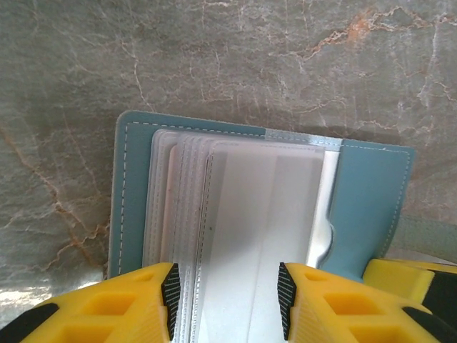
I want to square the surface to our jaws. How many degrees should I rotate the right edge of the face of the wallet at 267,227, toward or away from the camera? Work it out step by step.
Normal (right, down, forward): [0.46, 0.22, -0.86]
Line between the fingertips: [1.00, -0.02, -0.01]
Result: turn it toward the camera by 28 deg
